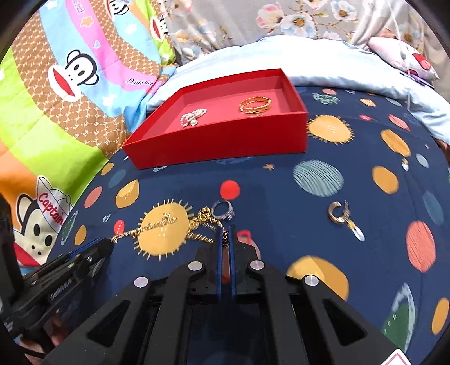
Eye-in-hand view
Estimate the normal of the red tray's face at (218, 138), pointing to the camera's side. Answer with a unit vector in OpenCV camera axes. (-0.16, 0.75, -0.64)
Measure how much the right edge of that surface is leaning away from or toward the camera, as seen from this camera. 13° toward
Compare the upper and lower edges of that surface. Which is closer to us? upper
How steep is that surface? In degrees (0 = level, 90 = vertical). 90°
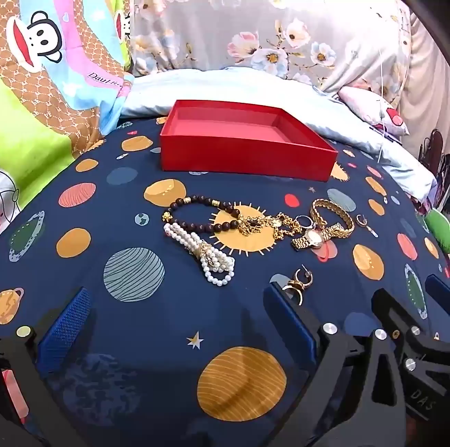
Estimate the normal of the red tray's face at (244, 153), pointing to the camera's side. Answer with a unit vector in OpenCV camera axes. (0.08, 0.70, -0.71)
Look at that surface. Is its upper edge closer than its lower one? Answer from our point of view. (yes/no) yes
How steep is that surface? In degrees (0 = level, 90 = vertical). 90°
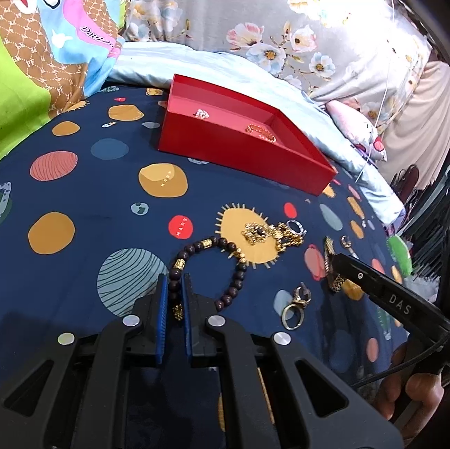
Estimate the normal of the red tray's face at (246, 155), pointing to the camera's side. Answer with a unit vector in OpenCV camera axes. (0.12, 0.78, -0.62)
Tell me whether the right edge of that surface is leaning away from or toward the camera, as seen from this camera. away
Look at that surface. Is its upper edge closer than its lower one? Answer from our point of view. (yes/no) yes
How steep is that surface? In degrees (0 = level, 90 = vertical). 90°
